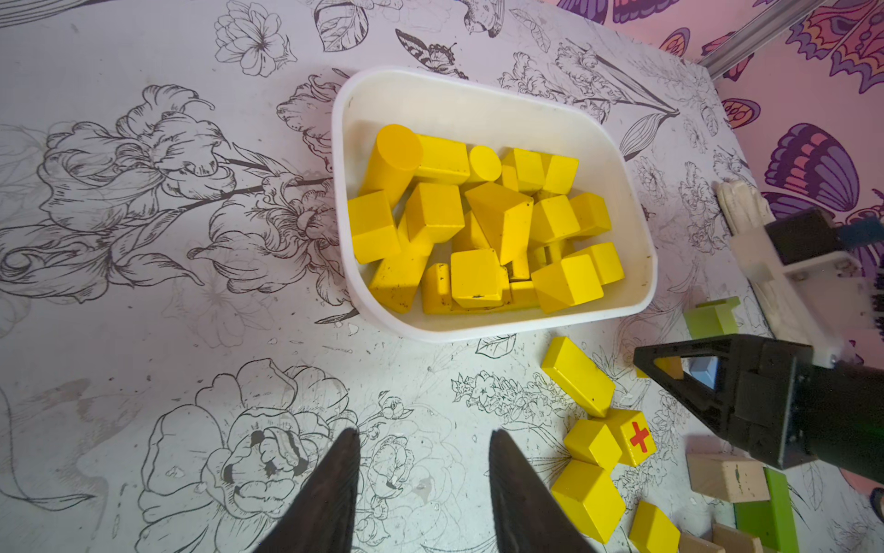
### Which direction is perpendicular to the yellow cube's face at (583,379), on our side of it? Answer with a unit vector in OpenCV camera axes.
(0.42, -0.28, -0.87)

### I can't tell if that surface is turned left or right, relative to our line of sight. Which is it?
right

